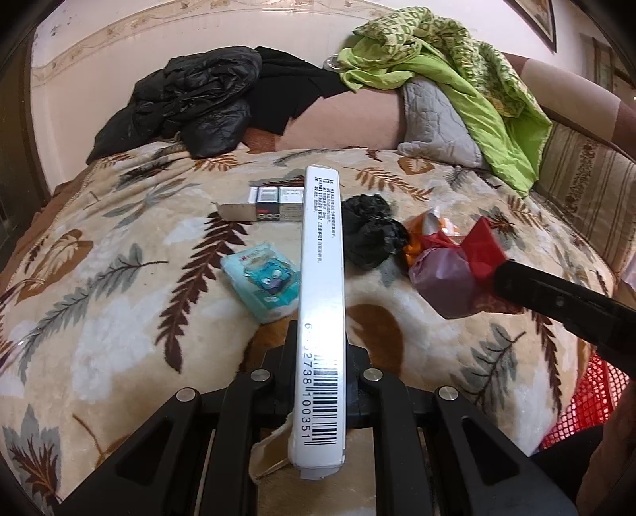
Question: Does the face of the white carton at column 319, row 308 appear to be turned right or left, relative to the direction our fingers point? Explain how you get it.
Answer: Normal (right, down, forward): (0.26, -0.46, -0.85)
Fingers: (-0.02, -0.24, 0.97)
Result: Right

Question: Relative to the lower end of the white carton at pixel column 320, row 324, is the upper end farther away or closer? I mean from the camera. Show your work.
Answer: Ends: upper column 322, row 165; lower column 316, row 479
Axis, lower to upper (right, down, forward): (0.02, -0.88, 0.48)
Result: Farther away

